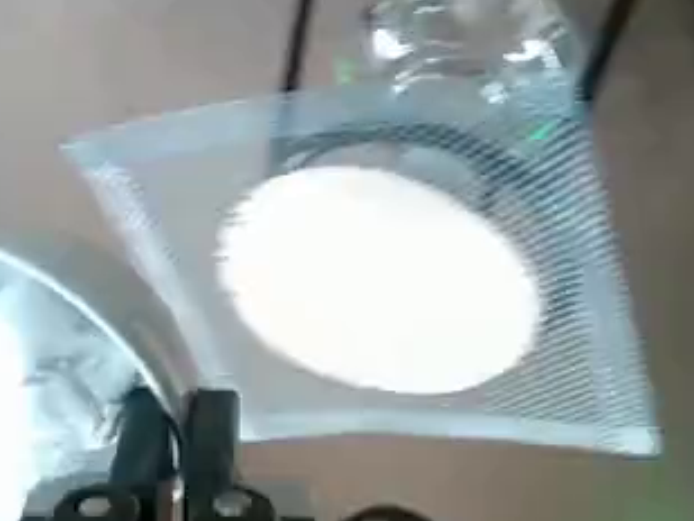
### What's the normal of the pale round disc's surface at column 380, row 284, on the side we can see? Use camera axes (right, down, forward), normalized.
x=-0.25, y=0.69, z=-0.68

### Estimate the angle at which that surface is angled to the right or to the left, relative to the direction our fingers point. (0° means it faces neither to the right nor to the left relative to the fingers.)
to the left by 23°

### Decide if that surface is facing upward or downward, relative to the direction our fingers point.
downward

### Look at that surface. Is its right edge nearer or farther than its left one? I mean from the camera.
nearer

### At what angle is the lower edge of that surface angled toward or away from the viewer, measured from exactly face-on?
away from the viewer by 46°

